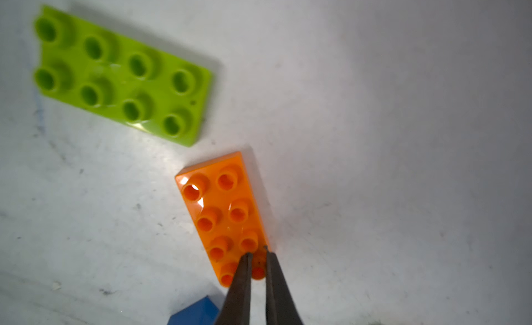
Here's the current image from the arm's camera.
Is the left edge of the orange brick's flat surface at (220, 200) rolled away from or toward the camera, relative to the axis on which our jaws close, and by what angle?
toward by 2°
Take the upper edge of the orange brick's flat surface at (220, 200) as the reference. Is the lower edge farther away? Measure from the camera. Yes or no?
yes
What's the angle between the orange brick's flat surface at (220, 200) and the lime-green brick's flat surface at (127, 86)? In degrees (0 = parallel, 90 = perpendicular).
1°
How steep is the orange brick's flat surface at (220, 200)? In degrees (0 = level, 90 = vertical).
3°
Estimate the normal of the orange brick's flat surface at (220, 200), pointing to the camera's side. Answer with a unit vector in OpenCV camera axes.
(0.06, 0.24, -0.97)
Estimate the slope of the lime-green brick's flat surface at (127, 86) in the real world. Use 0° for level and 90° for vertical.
4°
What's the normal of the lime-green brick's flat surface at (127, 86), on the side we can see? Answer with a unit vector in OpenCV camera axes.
(0.08, 0.24, -0.97)
